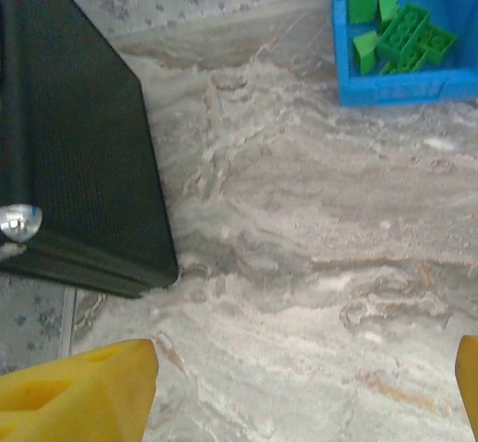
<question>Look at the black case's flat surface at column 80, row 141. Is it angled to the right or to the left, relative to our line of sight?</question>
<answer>to the right</answer>
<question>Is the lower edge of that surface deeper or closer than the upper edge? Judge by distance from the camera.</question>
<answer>closer</answer>
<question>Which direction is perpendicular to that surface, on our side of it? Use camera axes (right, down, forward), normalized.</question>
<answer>[0.92, -0.34, -0.18]</answer>
